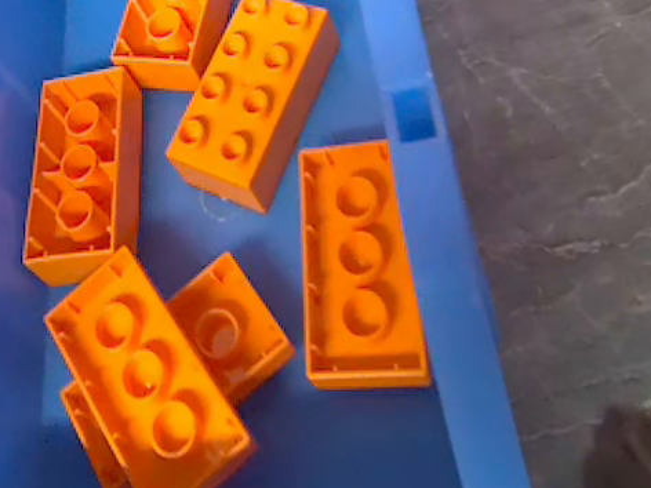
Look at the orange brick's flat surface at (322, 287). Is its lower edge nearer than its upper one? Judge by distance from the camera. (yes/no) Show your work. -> Normal (right, down, forward): [-0.28, -0.35, -0.90]
Result: yes
